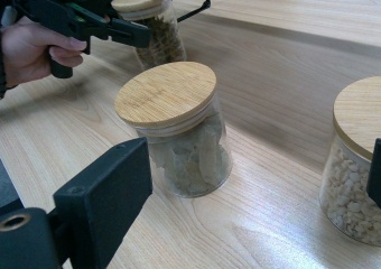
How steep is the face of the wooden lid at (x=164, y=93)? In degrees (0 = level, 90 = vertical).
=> 0°
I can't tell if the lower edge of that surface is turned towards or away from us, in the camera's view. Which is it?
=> towards
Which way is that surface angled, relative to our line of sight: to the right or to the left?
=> left
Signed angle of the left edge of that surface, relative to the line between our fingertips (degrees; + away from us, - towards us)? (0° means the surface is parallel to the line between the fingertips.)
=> 9
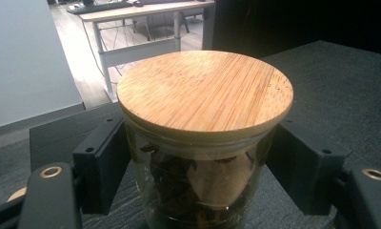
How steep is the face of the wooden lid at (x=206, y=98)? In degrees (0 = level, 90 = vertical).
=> 2°
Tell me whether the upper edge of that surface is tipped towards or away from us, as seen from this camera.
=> away
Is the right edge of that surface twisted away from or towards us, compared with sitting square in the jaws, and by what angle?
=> towards by 1°
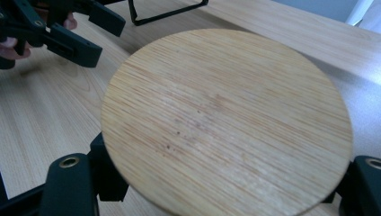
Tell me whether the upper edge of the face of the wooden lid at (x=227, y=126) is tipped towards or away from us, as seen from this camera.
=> away
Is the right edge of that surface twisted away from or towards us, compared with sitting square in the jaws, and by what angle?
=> towards by 1°
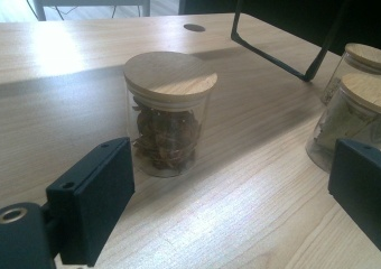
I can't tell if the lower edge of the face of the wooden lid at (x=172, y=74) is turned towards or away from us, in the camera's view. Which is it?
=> towards
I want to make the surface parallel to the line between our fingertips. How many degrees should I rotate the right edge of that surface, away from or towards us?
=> turn it towards us by 9°
